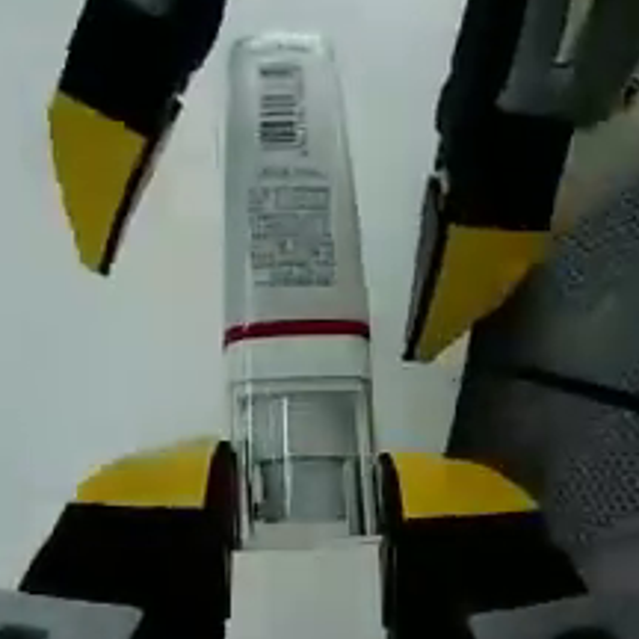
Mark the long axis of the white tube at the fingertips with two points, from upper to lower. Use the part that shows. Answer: (278, 32) and (317, 543)
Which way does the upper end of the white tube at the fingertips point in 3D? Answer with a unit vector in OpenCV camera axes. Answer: x=-0.09, y=-0.96, z=0.26
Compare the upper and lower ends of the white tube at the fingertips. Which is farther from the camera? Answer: Upper
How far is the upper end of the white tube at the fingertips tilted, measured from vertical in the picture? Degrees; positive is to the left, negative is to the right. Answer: 4
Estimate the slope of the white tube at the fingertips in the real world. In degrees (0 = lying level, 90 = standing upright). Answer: 0 degrees
